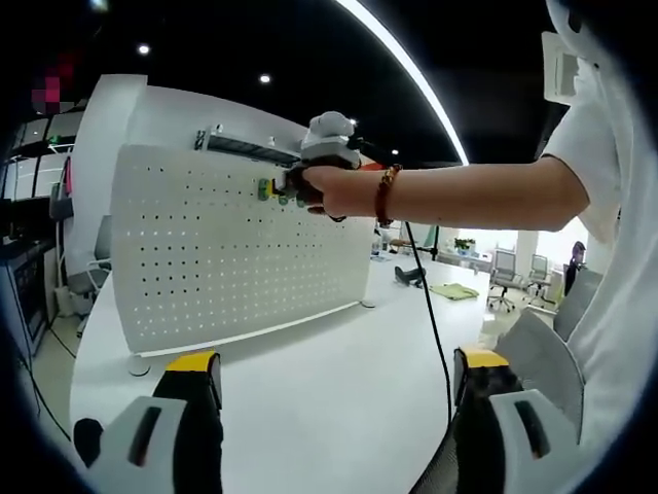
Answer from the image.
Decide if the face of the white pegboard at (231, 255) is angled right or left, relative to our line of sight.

Right.

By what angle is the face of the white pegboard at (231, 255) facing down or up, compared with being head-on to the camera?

13° down.

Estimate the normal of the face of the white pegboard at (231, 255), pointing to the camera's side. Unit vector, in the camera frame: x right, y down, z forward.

x=0.72, y=0.17, z=-0.68

